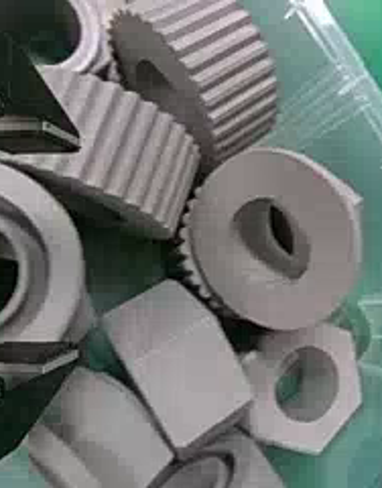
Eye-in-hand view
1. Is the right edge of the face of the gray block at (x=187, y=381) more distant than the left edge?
yes
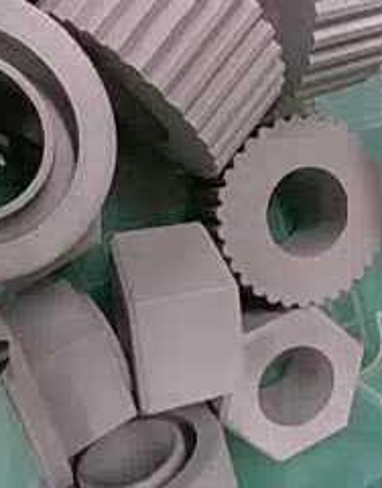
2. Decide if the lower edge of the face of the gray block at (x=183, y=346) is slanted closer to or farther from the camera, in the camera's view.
farther from the camera
